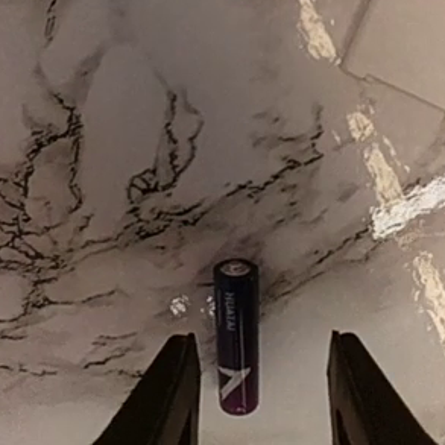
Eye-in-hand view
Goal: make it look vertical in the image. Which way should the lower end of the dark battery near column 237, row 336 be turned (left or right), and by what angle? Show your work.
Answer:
Ends: lower column 240, row 413; upper column 235, row 258
Result: Turn it left by 2 degrees.
